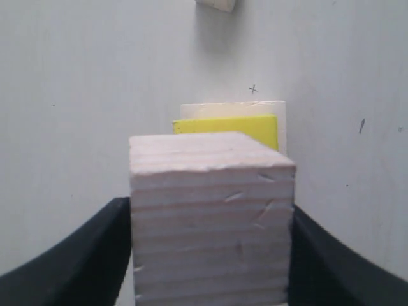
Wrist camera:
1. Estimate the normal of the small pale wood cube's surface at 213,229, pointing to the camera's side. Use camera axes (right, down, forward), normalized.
x=0.21, y=0.22, z=-0.95
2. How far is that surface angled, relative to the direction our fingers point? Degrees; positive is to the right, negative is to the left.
12
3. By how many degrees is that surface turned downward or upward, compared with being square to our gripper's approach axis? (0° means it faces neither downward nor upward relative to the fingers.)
Upward by 10 degrees
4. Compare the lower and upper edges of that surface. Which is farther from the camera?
The lower edge
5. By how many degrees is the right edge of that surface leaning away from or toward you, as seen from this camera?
Away from me by 15 degrees
